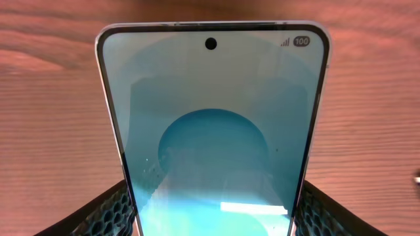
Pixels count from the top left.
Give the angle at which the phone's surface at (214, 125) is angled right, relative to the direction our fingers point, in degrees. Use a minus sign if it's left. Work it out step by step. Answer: Normal (right, down, forward): x=-0.06, y=0.38, z=-0.92
Fingers: x=0.01, y=-0.44, z=0.90
Result: -3
